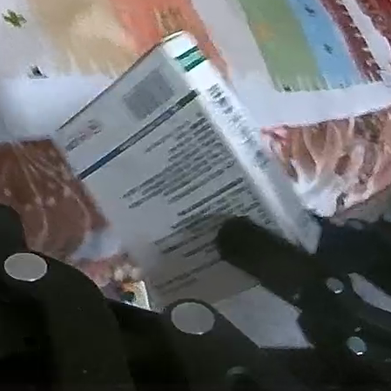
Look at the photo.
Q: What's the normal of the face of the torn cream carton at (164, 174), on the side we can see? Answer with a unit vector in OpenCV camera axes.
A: [-0.39, 0.45, -0.80]
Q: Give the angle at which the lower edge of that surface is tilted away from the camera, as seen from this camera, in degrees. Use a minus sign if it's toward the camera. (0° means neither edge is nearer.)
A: 28
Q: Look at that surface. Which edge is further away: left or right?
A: left
